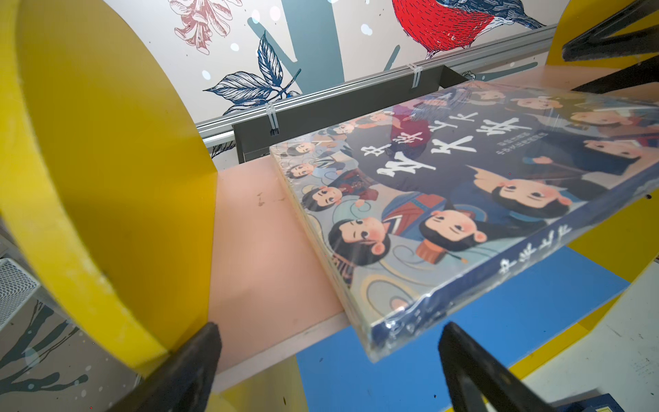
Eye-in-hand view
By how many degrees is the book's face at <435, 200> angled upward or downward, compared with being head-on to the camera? Upward by 54 degrees.
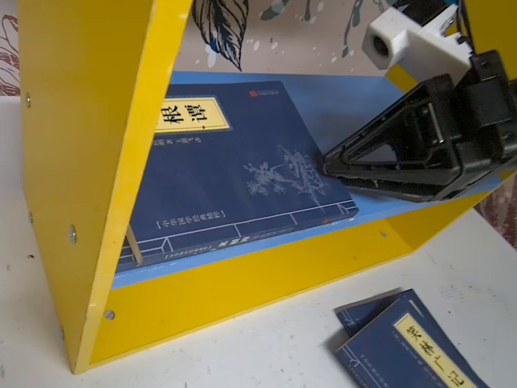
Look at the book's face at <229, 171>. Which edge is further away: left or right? The right edge.
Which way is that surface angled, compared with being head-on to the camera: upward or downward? Upward.
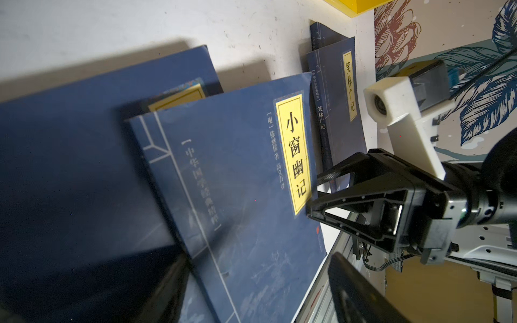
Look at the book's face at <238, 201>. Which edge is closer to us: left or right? The left edge.
